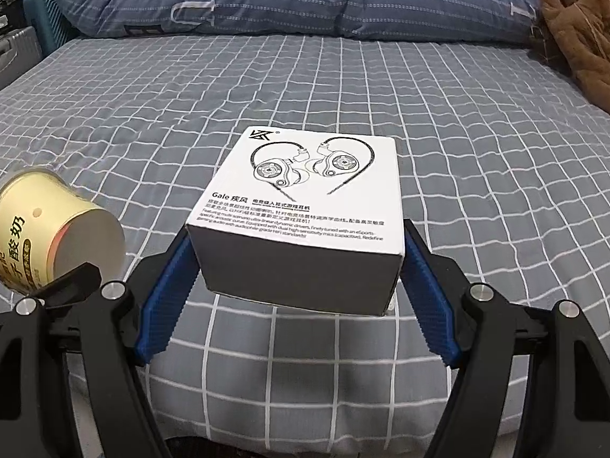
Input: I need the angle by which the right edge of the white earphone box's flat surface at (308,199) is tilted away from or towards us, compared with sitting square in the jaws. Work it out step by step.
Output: Normal (right, down, forward): [0.02, -0.66, -0.75]
Line between the fingertips: [1.00, 0.00, 0.02]
Result: 1° away from us
